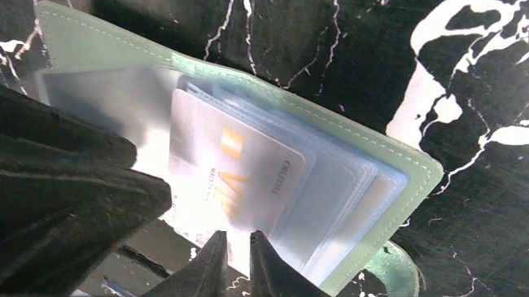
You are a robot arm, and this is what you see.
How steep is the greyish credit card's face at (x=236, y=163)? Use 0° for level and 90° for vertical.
2°
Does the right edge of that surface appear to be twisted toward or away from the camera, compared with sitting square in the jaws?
toward
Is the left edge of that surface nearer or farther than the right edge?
farther
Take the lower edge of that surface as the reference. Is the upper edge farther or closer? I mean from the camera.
closer
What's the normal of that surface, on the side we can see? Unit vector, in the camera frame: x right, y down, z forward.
x=-0.40, y=0.50, z=-0.77
